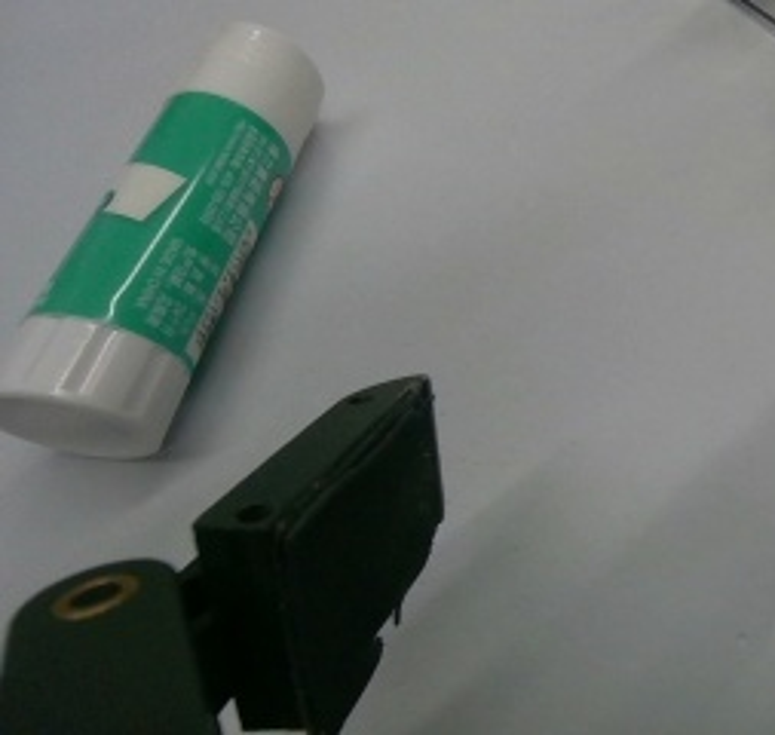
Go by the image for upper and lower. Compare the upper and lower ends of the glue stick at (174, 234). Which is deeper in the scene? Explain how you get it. Ends: upper (287, 39); lower (50, 447)
Axis, lower to upper (right, down, forward): x=0.25, y=-0.85, z=0.46
Result: the upper end
